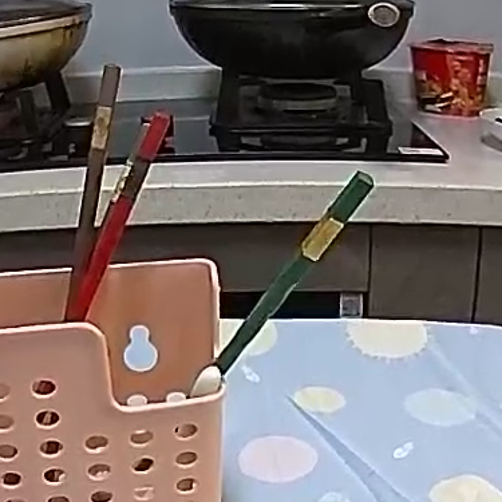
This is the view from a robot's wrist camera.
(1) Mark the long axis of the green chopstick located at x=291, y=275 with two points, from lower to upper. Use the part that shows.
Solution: x=212, y=377 and x=369, y=174
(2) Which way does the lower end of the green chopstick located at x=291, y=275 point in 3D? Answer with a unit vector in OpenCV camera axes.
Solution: (-0.52, 0.72, 0.46)
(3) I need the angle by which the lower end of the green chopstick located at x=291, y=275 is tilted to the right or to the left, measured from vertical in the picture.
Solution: 38 deg to the left.
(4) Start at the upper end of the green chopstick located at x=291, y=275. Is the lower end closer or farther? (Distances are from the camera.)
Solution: Farther.
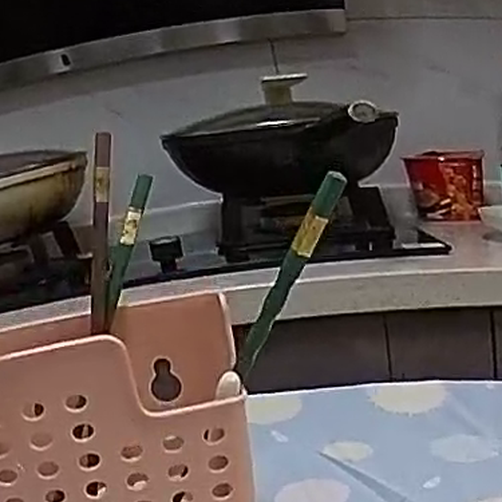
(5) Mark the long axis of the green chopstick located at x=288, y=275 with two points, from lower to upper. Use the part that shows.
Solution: x=236, y=378 and x=339, y=173
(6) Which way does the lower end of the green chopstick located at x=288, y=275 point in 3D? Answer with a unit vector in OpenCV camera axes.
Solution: (-0.39, 0.86, 0.33)
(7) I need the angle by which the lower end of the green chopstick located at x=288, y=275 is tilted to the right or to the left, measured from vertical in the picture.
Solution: 27 deg to the left.
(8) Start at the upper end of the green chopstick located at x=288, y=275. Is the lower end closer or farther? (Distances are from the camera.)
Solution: Farther.
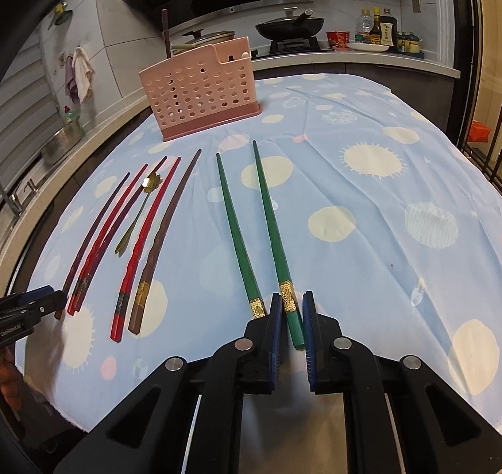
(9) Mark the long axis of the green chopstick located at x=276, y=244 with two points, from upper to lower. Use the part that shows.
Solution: x=254, y=140 and x=301, y=349
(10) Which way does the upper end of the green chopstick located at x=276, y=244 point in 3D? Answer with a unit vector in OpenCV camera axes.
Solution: (-0.09, -0.72, 0.69)
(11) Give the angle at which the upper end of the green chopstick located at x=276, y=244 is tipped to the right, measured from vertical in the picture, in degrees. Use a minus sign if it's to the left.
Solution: -13
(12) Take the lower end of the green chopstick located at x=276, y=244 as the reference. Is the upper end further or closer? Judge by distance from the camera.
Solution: Further.
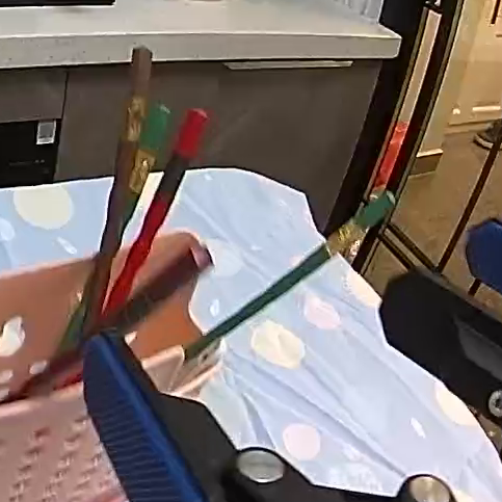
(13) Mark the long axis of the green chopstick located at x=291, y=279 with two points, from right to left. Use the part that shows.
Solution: x=393, y=195 and x=183, y=355
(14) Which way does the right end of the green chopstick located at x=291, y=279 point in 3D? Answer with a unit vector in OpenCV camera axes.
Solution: (0.78, -0.57, -0.26)
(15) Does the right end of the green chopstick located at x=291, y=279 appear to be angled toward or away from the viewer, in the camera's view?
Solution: Toward the viewer.
